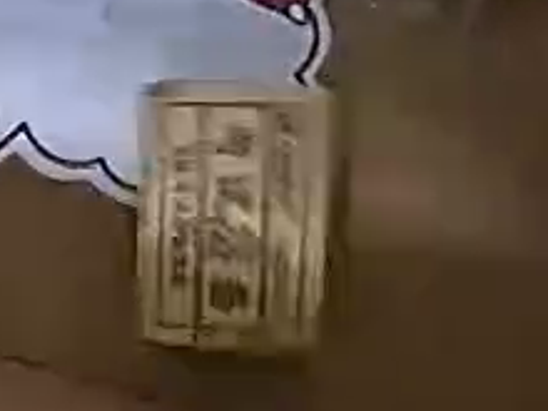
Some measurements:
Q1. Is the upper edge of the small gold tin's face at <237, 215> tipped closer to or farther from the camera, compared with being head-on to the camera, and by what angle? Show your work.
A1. Normal (right, down, forward): (0.04, 0.12, -0.99)
Result: 7 degrees closer to the camera.

